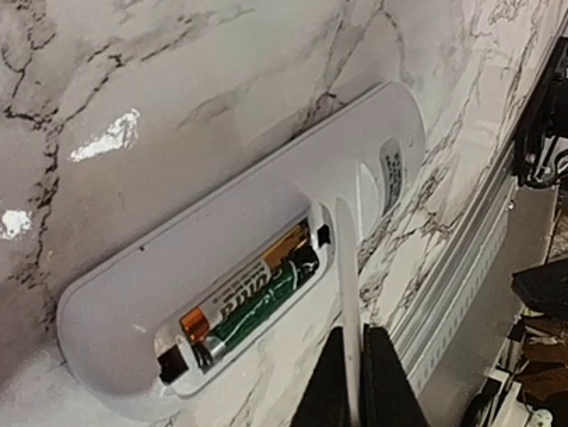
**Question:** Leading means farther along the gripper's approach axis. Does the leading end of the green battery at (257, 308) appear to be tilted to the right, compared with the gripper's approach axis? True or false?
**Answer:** true

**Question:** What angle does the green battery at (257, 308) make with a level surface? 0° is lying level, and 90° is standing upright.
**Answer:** 0°

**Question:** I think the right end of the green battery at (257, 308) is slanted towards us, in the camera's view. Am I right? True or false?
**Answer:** false

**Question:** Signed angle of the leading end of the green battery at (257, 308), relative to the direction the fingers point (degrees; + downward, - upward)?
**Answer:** -3

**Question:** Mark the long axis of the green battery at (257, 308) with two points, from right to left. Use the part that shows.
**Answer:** (316, 252) and (196, 363)

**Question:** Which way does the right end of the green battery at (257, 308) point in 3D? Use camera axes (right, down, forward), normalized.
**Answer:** x=0.65, y=-0.54, z=0.53

